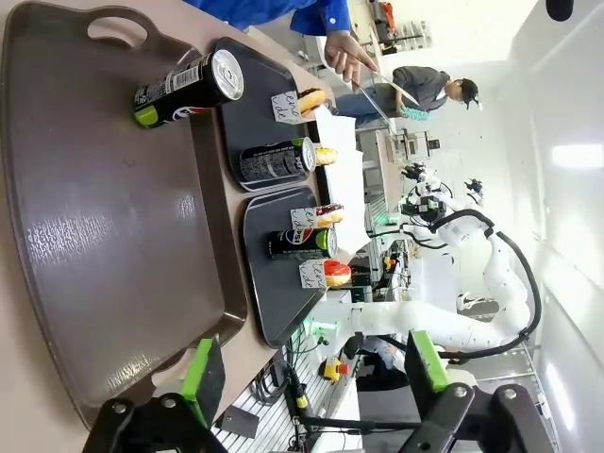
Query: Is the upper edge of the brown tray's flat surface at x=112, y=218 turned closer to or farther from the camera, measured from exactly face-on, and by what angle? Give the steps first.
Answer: Normal (right, down, forward): x=0.92, y=-0.09, z=-0.39
Result: 8° farther from the camera
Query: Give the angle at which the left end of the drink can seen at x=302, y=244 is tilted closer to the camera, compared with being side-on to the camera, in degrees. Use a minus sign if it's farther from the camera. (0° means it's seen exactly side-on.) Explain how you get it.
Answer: Ends: left x=268, y=246; right x=336, y=242
Axis, right to left (right, down, forward): x=-0.83, y=0.08, z=0.55
Result: -34
